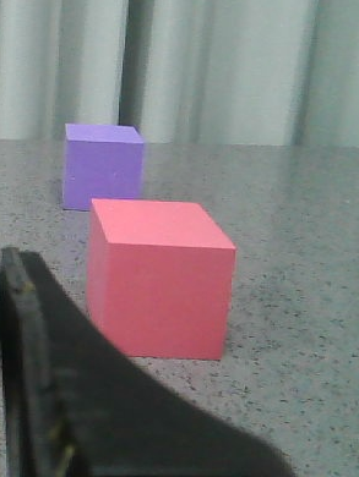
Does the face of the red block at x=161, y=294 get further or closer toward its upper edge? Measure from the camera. closer
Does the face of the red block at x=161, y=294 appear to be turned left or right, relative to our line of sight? right
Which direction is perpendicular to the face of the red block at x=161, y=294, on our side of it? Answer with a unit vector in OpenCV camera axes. (0.23, 0.41, -0.88)
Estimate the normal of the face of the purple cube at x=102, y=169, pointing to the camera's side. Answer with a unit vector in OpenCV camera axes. (0.20, 0.41, -0.89)
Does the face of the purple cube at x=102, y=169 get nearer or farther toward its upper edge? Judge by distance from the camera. nearer
